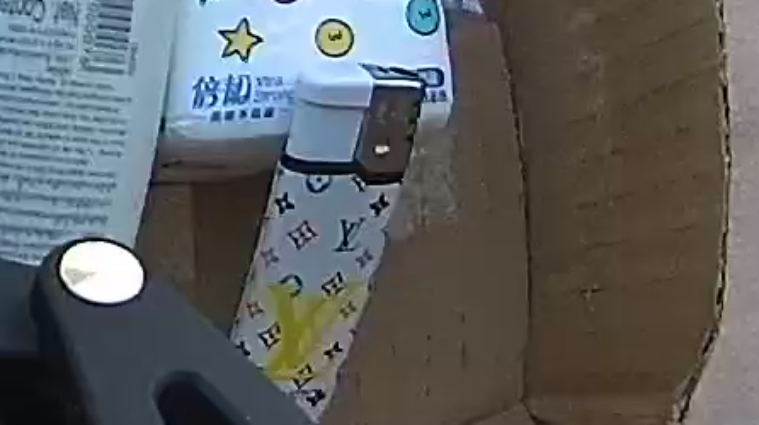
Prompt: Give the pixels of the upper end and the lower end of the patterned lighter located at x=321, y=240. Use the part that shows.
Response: x=357, y=66 and x=269, y=411

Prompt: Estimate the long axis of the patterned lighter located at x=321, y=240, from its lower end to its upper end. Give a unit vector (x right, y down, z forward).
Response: x=0.17, y=-0.93, z=-0.33

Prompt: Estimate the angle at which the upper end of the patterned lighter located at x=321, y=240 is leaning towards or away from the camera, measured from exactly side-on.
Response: Towards the camera by 21°.

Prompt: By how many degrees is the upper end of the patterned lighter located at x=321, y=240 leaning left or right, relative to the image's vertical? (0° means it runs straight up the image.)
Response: Right by 14°.

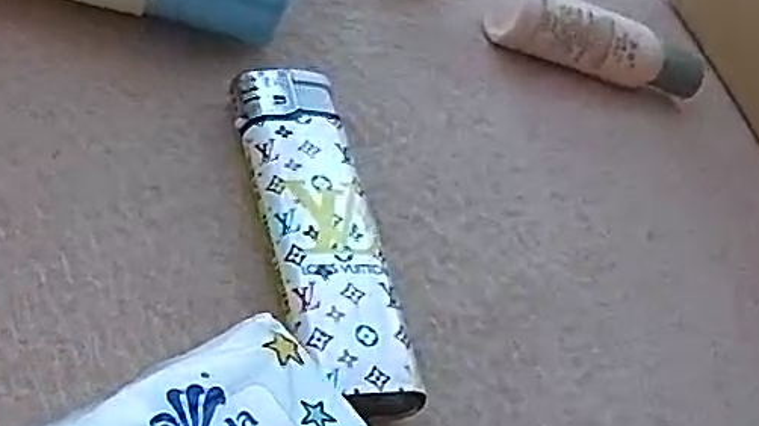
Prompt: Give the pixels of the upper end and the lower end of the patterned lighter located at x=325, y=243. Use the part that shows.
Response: x=266, y=65 and x=382, y=423

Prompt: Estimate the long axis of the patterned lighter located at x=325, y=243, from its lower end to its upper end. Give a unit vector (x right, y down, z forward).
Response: x=-0.28, y=-0.80, z=0.53

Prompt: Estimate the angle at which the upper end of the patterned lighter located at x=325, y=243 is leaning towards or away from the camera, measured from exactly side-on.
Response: Away from the camera by 33°.

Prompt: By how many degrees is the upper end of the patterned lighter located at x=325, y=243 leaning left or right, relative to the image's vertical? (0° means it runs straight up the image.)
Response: Left by 18°.

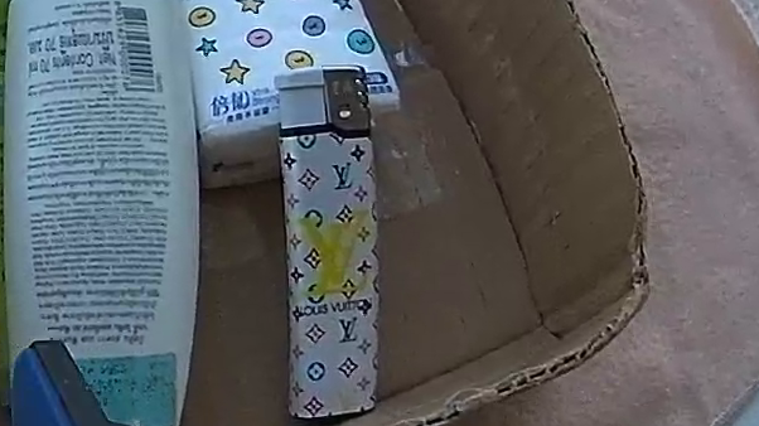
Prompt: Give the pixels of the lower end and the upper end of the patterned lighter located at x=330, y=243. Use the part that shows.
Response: x=327, y=418 and x=317, y=68

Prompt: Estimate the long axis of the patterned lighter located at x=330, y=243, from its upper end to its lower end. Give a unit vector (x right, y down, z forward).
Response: x=0.06, y=0.99, z=0.10

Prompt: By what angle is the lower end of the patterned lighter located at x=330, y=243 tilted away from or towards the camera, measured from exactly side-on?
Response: Away from the camera by 8°.

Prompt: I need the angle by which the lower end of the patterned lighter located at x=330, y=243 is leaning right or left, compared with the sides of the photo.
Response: Right by 2°.

